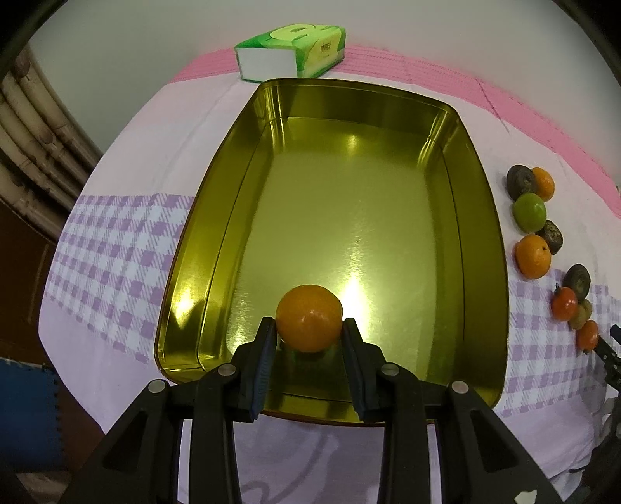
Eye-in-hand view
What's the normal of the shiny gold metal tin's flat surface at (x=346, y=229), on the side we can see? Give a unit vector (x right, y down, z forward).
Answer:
[-0.02, -0.37, -0.93]
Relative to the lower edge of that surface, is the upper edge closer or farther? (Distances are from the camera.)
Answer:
farther
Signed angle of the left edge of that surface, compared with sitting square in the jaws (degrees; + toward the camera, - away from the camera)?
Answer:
-2
